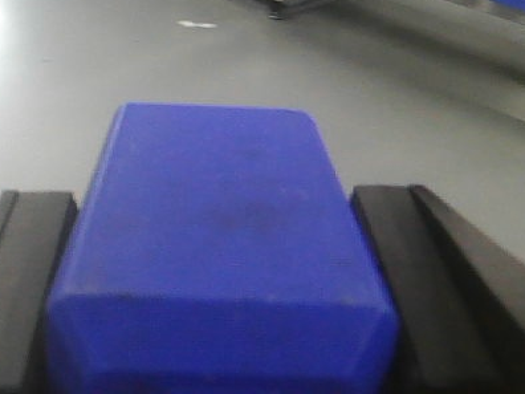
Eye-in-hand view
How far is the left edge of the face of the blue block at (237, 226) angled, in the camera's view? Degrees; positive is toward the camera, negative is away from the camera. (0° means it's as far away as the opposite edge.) 7
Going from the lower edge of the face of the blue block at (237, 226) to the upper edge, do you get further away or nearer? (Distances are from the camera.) further away
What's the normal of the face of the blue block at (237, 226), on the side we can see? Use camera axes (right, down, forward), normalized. x=0.09, y=-0.82, z=-0.57
